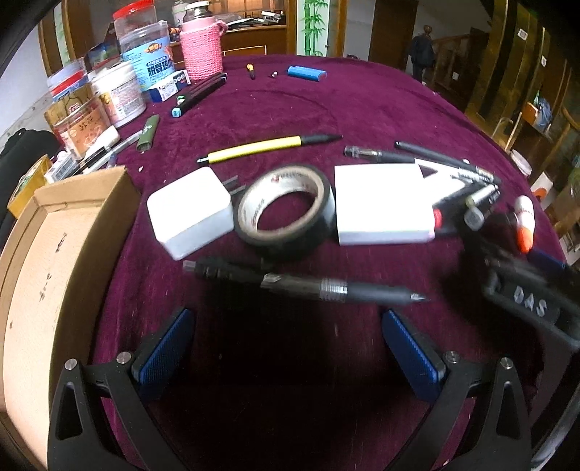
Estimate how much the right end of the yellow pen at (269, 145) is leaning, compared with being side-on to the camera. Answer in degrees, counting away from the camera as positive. 12
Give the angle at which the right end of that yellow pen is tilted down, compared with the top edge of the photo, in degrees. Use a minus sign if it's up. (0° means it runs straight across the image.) -10
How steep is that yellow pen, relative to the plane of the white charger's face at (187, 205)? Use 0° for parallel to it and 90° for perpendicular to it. 0 degrees
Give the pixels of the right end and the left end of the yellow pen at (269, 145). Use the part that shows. (342, 136) and (197, 162)
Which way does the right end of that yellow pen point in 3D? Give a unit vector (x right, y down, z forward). [0.95, -0.25, 0.19]
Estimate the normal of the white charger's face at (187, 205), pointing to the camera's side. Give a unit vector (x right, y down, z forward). [0.03, -0.54, -0.84]
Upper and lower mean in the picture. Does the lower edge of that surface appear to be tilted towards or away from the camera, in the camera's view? towards
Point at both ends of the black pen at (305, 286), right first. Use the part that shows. (428, 300) and (182, 263)
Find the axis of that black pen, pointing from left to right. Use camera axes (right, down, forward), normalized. [0.98, 0.14, -0.12]
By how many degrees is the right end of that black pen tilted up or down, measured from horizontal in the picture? 9 degrees down
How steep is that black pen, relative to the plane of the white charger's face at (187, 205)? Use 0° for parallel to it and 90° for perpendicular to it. 4 degrees
